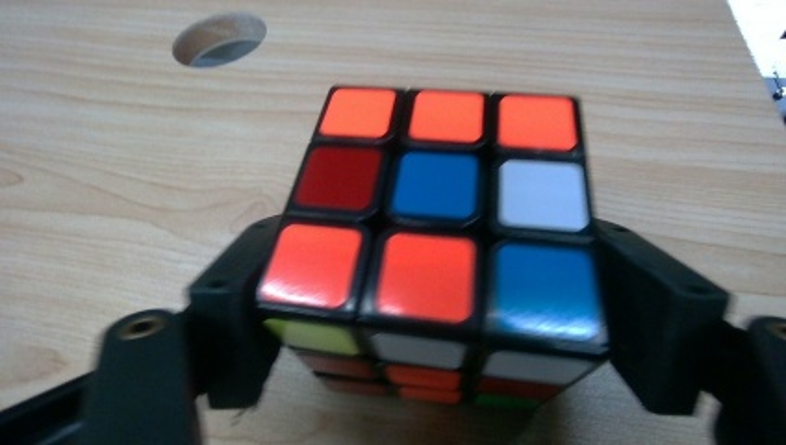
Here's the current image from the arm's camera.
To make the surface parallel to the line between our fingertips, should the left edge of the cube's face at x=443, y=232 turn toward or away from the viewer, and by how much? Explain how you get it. Normal (right, down, forward): (-0.08, -0.52, -0.85)
Line between the fingertips: (1.00, 0.01, 0.01)
Result: turn it 5° toward the viewer
